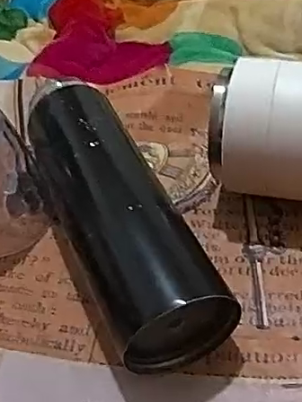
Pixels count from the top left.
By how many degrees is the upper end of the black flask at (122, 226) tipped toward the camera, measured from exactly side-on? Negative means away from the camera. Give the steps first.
Ends: upper (55, 86); lower (192, 363)
Axis, lower to upper (right, down, forward): [-0.38, -0.67, 0.64]
Result: -42
